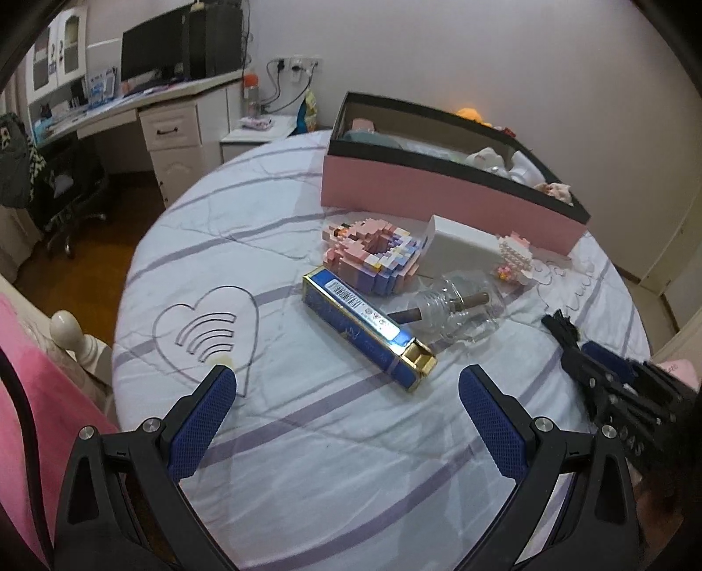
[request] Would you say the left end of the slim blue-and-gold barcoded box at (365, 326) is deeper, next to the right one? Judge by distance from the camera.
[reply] Yes.
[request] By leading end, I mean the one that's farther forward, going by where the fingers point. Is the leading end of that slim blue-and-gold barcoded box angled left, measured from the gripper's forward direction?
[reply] Yes.
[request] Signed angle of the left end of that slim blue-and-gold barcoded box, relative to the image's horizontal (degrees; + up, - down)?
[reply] 39
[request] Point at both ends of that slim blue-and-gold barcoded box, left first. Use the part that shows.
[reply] (304, 275) and (426, 375)
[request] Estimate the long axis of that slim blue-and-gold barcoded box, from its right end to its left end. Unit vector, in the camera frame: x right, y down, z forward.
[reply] (-0.74, -0.57, 0.37)
